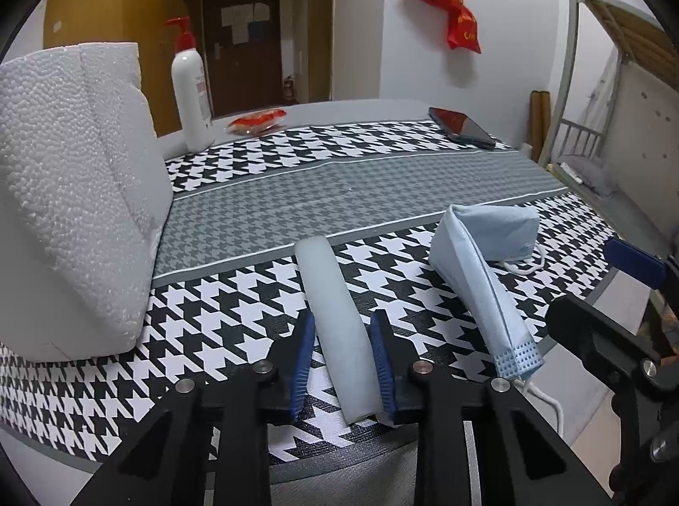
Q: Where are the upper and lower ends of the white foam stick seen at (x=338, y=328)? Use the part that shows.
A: (x=312, y=237) and (x=367, y=418)
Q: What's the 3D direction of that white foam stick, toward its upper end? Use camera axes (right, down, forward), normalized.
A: x=-0.26, y=-0.70, z=0.66
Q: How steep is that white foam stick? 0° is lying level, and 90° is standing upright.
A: 1 degree
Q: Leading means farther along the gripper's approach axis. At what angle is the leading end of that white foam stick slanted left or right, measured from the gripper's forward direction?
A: Left by 18 degrees
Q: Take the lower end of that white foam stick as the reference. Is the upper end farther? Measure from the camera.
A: Yes
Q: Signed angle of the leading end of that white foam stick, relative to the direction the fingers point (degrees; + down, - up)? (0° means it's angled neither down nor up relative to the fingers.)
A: -31
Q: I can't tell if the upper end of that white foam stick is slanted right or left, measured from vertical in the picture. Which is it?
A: Left
